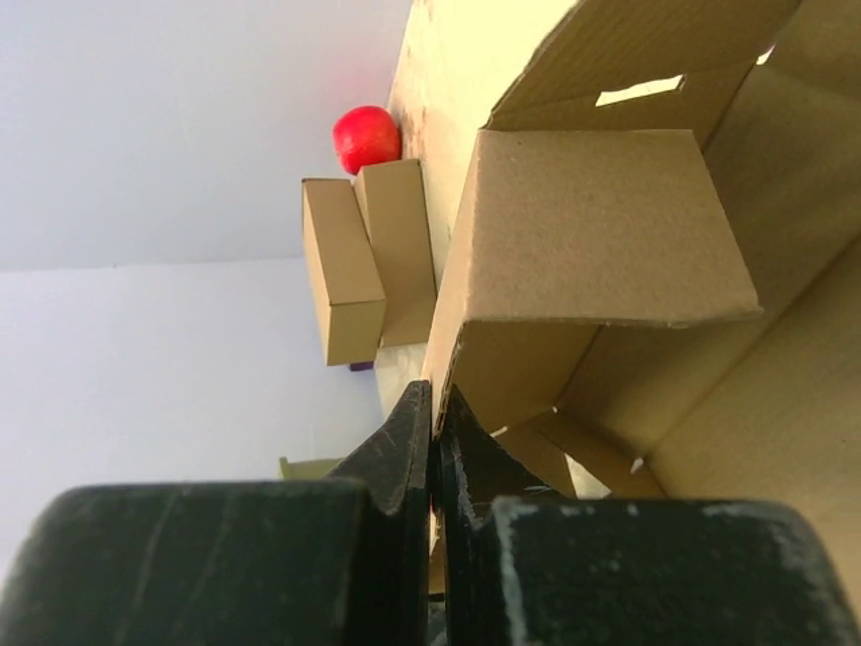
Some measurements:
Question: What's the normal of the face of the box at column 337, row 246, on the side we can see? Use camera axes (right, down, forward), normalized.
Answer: [0.19, -0.64, -0.74]

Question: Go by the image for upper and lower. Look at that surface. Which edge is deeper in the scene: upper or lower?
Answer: upper

